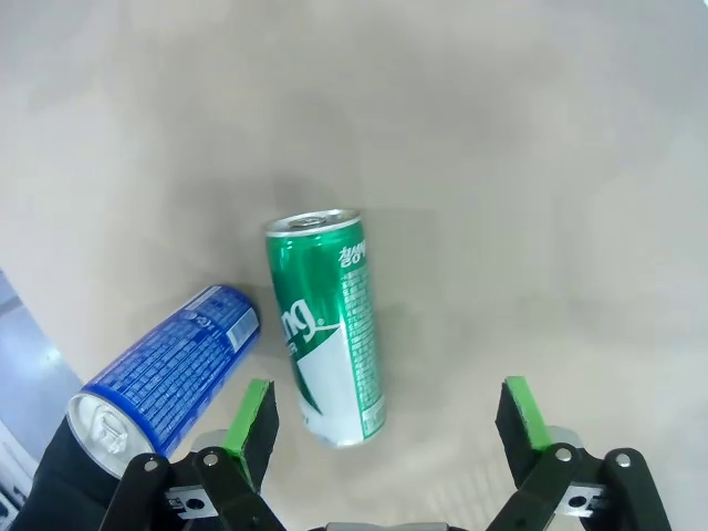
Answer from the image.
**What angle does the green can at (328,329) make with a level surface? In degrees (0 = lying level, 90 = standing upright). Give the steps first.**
Ends: upper (306,213); lower (352,444)
Axis, lower to upper (right, down, forward): (-0.15, -0.95, -0.27)
Up: (-0.16, 0.30, -0.94)
Result: 0°.

